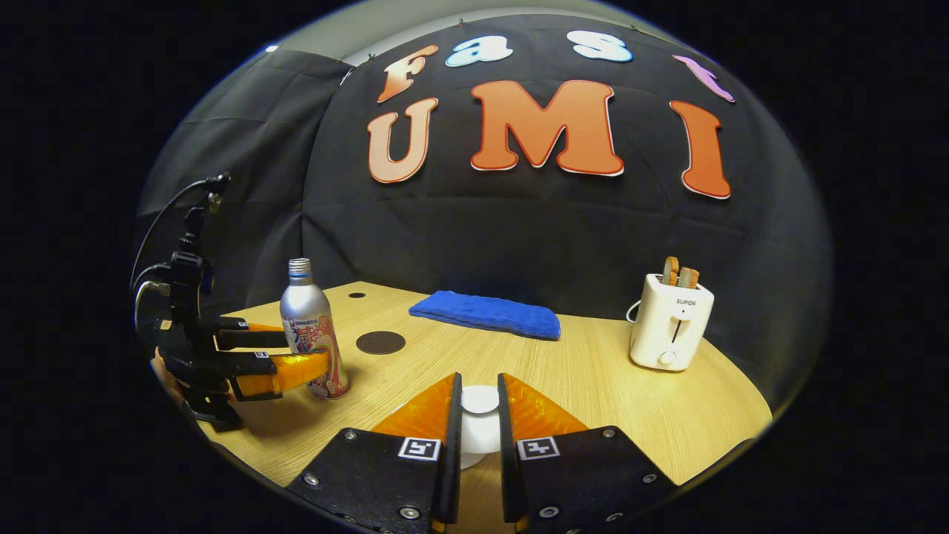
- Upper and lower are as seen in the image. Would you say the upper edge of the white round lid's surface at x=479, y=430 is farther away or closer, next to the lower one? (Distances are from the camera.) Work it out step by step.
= Normal (right, down, forward): [-0.06, -0.90, -0.43]
Result: farther away
